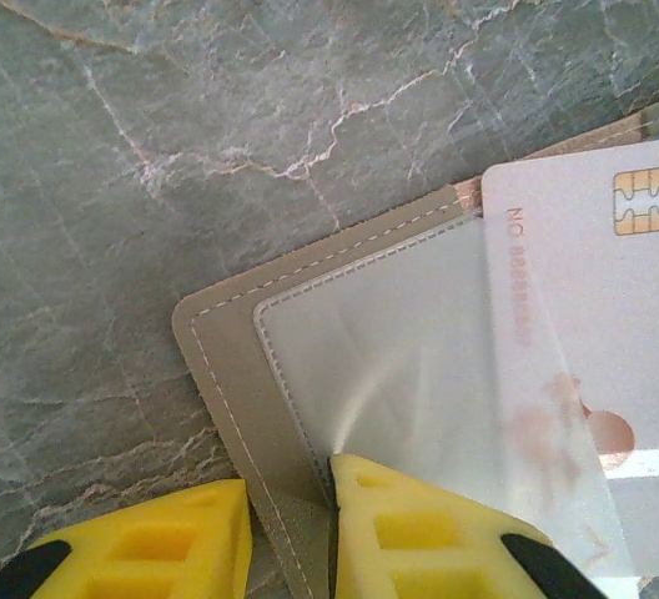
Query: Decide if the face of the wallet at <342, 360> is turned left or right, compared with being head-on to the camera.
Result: right
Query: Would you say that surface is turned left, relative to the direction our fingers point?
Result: no
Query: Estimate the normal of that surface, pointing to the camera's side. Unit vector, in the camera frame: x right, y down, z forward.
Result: [0.26, 0.07, -0.96]
